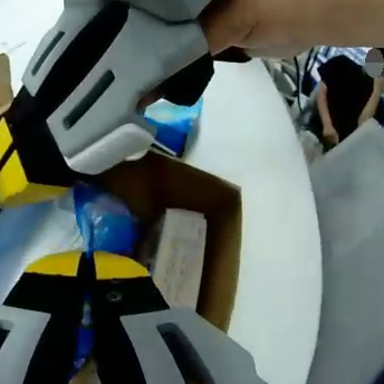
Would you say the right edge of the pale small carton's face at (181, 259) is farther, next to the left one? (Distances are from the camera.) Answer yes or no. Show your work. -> Normal (right, down, forward): [0.36, -0.56, -0.74]
Result: Yes.
